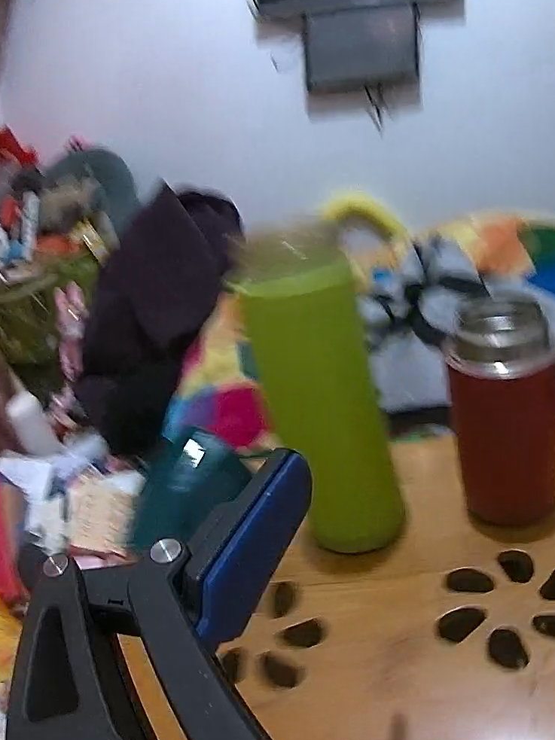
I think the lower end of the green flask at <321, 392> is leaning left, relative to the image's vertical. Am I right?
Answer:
nope
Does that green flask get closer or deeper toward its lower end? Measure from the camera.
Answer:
deeper
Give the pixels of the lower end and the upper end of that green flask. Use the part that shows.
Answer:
<373, 550> and <285, 230>
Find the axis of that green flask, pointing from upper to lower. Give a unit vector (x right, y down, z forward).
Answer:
x=0.26, y=0.88, z=0.40
